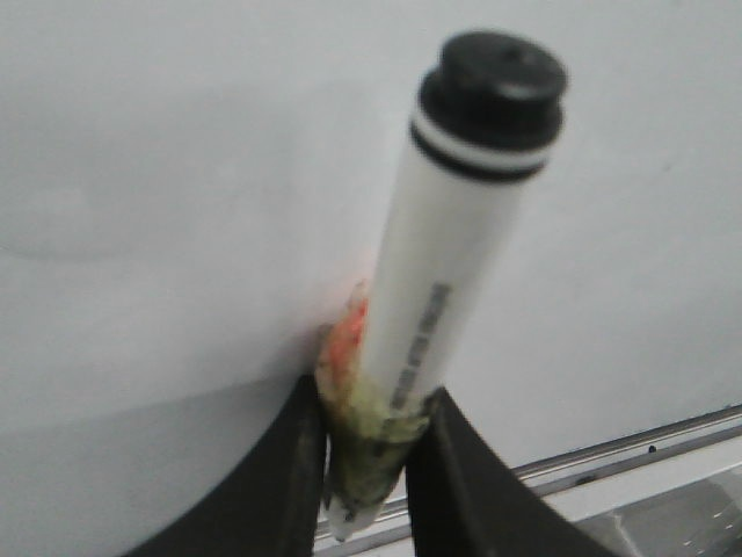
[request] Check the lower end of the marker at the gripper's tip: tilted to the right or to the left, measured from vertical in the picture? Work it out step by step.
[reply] Ends: lower (335, 536); upper (516, 37)
Result: to the left
